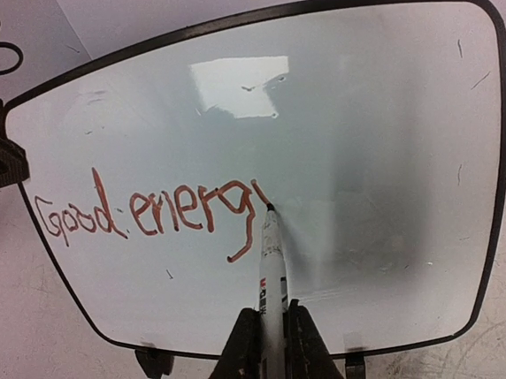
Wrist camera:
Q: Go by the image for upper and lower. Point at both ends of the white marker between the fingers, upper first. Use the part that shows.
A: (270,204) and (273,378)
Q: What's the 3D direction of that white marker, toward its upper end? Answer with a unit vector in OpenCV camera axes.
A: [0.05, -0.39, 0.92]
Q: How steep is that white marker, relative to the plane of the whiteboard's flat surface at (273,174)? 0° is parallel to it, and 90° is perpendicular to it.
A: 82 degrees
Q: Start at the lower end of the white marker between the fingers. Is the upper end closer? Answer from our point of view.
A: no
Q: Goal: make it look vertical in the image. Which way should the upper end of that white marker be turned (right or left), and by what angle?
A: turn it right by 1 degree
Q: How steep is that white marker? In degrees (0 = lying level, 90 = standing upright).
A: 31 degrees
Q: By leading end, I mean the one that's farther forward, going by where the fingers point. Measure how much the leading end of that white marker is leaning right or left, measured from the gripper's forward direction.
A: left by 1 degree
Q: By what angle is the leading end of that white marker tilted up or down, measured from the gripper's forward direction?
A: down by 7 degrees
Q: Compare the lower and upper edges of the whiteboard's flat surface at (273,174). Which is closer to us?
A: upper
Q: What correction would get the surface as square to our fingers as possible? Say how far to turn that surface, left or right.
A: turn it right by 8 degrees
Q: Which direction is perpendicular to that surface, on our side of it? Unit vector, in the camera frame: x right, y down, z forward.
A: [-0.19, 0.40, -0.90]
